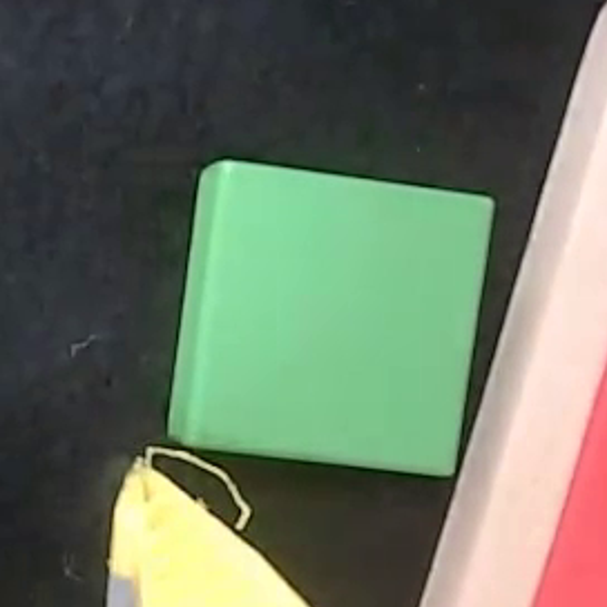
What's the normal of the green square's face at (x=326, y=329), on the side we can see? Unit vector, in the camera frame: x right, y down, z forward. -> [0.37, -0.01, -0.93]
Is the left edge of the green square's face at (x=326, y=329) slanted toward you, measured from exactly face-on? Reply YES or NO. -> YES
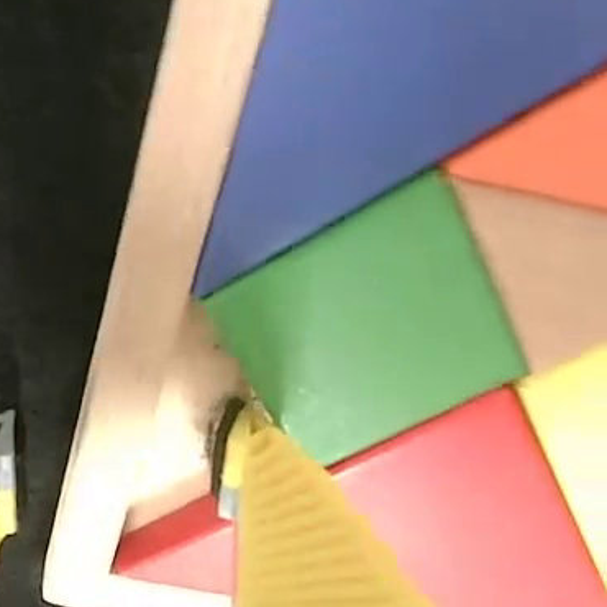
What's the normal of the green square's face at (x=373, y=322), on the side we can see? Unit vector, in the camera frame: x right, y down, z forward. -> [0.24, 0.39, -0.89]
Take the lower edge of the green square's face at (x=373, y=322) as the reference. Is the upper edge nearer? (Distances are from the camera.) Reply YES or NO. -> YES
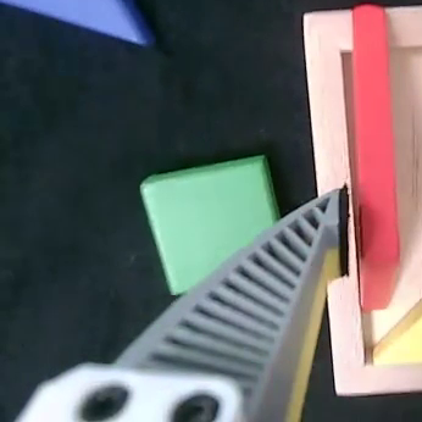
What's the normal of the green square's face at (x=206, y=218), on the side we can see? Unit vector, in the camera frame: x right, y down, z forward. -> [-0.25, 0.32, -0.91]
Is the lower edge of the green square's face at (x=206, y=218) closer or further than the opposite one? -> Further.
